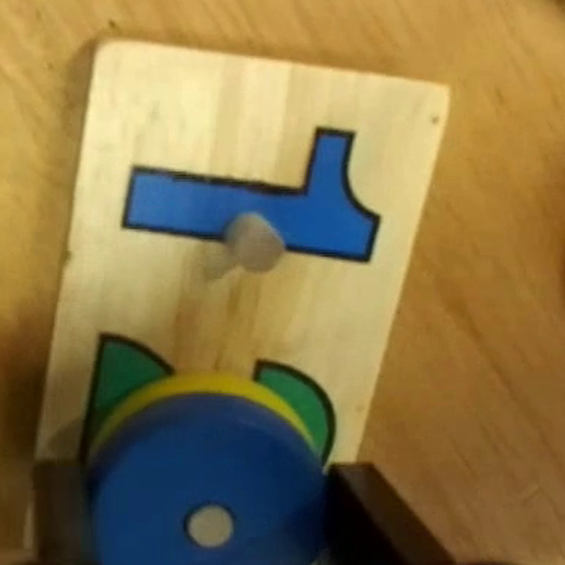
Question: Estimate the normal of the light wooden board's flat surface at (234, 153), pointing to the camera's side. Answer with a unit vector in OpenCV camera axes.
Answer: x=0.14, y=0.32, z=-0.94

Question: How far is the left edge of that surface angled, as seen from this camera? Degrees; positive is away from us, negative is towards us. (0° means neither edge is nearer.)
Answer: -6

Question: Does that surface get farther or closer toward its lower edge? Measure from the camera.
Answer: Farther

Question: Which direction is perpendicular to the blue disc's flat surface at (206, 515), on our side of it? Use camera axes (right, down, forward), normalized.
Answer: x=0.28, y=0.23, z=-0.93

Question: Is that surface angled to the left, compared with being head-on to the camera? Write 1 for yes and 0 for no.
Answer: 0

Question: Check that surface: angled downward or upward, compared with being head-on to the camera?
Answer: Down

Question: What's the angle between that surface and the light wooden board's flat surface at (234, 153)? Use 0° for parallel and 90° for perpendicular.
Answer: 10°

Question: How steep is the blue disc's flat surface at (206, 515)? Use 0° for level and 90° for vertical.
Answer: 6°

